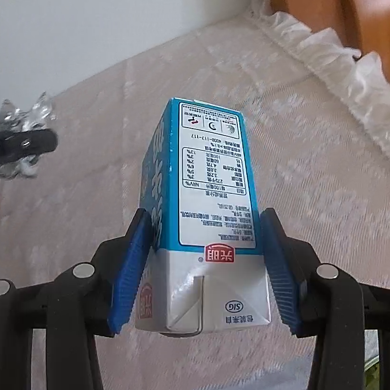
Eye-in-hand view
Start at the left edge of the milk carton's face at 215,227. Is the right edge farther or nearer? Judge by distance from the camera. Farther.
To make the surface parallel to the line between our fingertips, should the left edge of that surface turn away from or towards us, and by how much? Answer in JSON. {"turn": "away", "degrees": 22}
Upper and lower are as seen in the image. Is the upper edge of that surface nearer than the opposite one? No.
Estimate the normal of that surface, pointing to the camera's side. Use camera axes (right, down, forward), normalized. x=0.35, y=-0.37, z=-0.86
